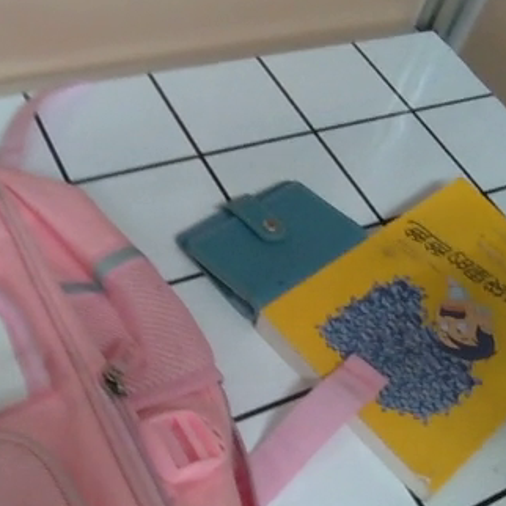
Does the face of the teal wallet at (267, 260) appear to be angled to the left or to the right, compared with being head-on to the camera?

To the right

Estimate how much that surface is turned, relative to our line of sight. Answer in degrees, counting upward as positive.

43

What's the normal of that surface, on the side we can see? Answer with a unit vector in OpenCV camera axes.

[0.16, -0.68, -0.72]

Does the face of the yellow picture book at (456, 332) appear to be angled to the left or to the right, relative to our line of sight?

To the right

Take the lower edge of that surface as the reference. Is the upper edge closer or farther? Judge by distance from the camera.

Farther

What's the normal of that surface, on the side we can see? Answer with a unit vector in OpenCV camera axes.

[0.22, -0.62, -0.75]

